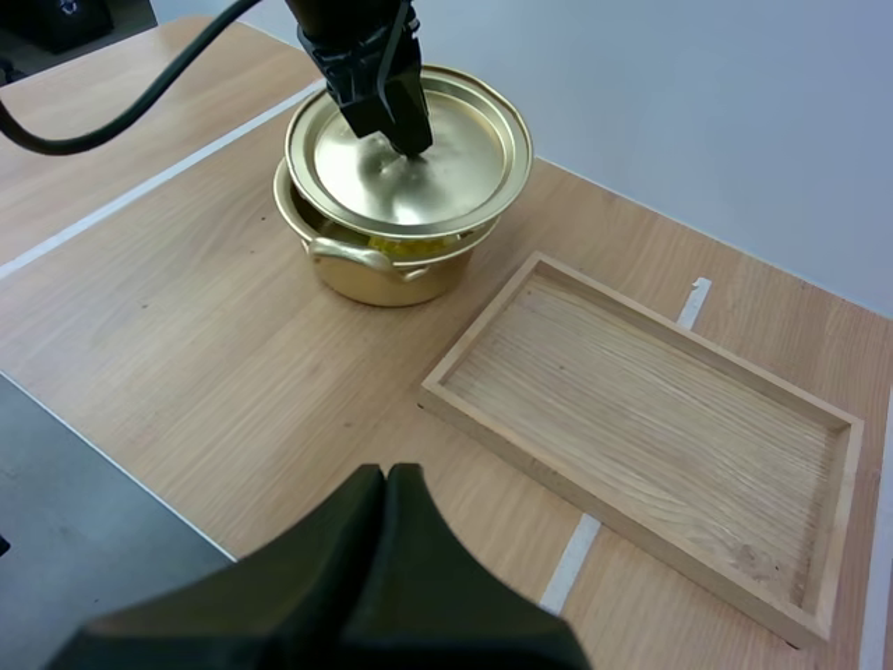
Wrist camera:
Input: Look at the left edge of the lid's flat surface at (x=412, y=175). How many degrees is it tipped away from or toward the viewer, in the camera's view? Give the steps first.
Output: Normal (right, down, forward): x=0.09, y=-0.48, z=-0.88
Result: 3 degrees toward
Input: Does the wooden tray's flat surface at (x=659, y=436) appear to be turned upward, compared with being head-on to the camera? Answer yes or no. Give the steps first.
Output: Normal (right, down, forward): x=0.09, y=-0.59, z=-0.80
Result: Yes
